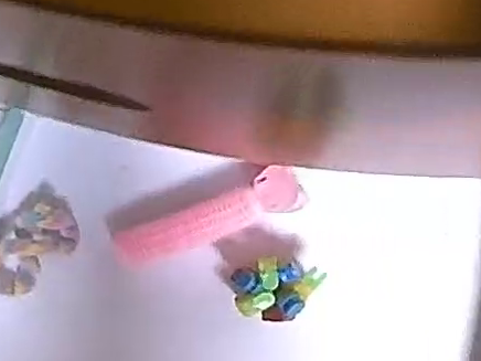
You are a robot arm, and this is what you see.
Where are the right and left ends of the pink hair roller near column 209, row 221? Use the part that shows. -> column 298, row 181 and column 118, row 254
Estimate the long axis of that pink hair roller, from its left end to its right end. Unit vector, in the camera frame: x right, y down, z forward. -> (0.88, -0.44, -0.16)
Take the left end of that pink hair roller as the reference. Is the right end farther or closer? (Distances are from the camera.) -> closer
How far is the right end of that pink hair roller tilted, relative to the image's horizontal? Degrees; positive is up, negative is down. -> 22
